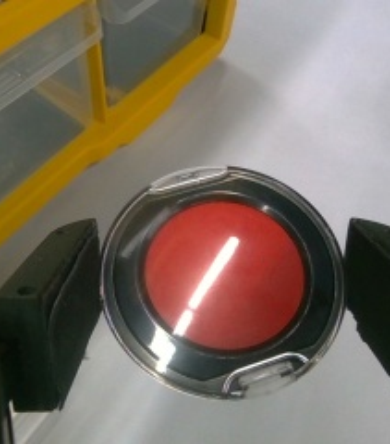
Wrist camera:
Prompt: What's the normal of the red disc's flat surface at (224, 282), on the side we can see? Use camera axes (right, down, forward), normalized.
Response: x=0.06, y=-0.43, z=-0.90

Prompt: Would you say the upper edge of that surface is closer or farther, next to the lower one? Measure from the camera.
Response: Farther.

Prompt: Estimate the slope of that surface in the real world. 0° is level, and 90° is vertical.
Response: 6°.

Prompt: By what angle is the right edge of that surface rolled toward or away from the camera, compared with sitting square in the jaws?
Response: 2° away.

